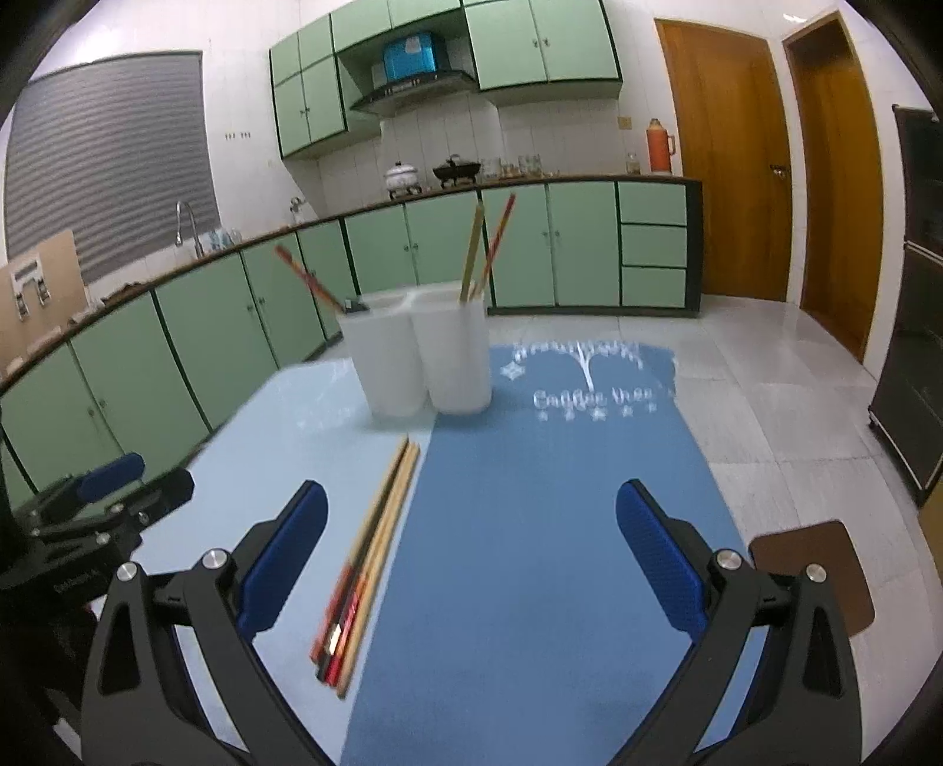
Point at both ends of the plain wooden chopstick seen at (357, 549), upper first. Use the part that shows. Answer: (408, 437) and (310, 661)
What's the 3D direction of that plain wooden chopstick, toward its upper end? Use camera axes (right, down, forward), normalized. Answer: x=0.15, y=-0.50, z=0.86
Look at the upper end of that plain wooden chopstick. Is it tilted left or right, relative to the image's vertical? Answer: Right
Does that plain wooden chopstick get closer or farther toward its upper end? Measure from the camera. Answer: Farther
